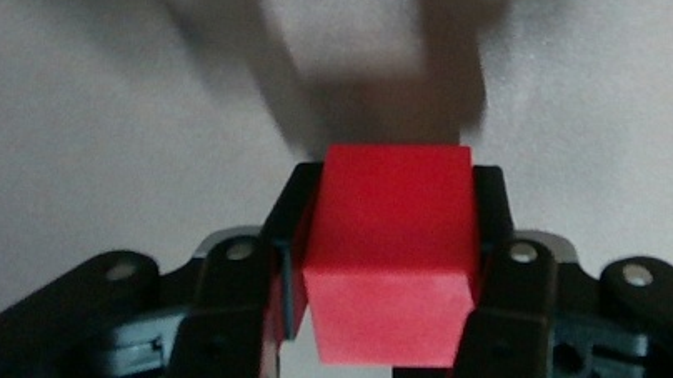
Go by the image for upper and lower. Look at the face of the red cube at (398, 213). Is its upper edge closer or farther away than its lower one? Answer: farther away
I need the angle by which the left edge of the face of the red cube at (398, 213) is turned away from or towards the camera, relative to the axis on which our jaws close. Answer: towards by 1°
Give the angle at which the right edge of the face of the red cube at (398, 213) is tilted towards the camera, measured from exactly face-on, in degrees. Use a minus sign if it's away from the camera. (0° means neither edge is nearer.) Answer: 3
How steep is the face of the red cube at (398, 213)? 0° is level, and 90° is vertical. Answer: 88°
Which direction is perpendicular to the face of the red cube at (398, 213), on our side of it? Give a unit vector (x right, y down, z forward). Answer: x=-0.10, y=-0.65, z=-0.75
